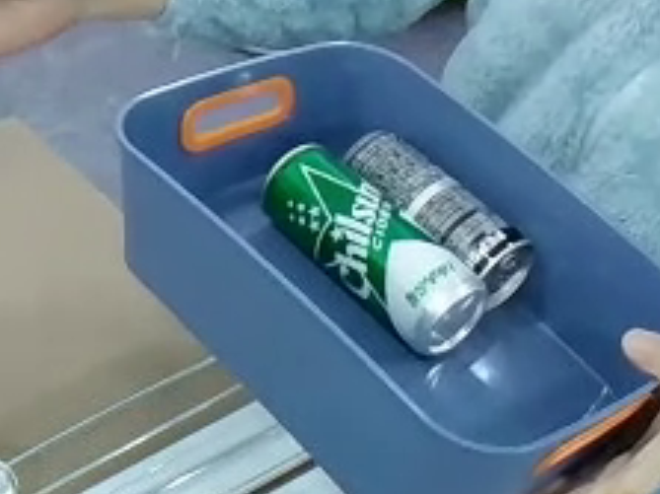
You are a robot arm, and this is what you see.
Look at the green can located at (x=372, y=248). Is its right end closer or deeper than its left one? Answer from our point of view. closer
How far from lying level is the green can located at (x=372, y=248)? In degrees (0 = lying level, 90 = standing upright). 0°
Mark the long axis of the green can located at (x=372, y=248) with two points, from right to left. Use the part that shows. (x=465, y=336) and (x=276, y=164)
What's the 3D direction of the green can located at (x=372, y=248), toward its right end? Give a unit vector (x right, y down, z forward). x=0.63, y=0.59, z=-0.50
